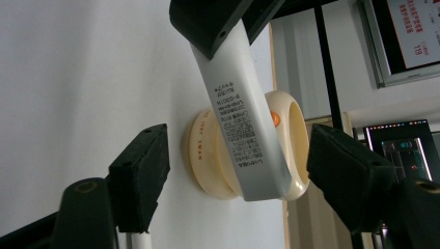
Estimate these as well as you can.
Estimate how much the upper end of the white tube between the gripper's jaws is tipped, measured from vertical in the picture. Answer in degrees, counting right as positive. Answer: -18
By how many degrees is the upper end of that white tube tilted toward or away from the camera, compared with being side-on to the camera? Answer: Toward by 6°
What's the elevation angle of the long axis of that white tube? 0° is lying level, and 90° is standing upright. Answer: 4°
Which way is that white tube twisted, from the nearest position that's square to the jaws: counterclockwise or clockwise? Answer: Counterclockwise
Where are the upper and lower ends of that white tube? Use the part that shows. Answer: (215, 30) and (272, 200)
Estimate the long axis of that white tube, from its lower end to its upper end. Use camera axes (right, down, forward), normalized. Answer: [-0.33, -0.94, -0.10]
